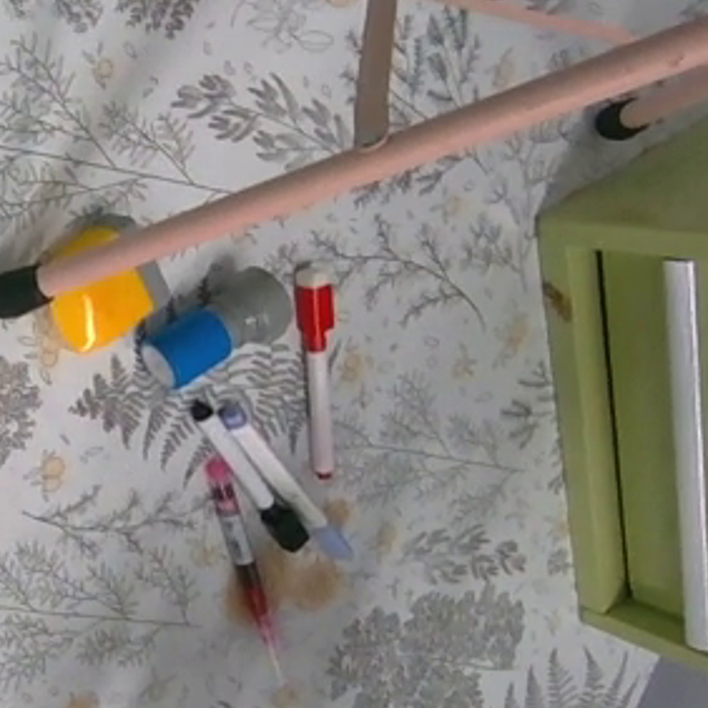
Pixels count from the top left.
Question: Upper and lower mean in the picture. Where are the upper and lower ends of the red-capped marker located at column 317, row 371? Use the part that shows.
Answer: column 312, row 263 and column 322, row 478

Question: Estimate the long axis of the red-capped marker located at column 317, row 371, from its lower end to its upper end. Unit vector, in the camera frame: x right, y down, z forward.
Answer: (-0.04, -0.91, -0.40)

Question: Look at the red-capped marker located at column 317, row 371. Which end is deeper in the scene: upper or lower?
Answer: The lower end

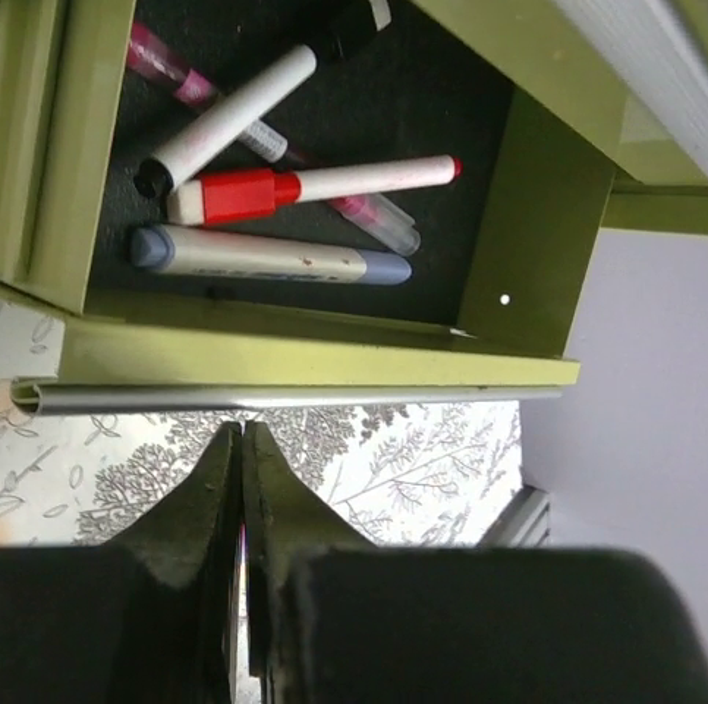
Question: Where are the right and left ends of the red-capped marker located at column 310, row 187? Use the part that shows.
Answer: column 461, row 167 and column 167, row 206

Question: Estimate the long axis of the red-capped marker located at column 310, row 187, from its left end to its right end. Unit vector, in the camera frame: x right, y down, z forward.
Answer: (0.70, -0.24, 0.67)

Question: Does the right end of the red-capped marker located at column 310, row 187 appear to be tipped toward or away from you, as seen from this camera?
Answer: Away from me

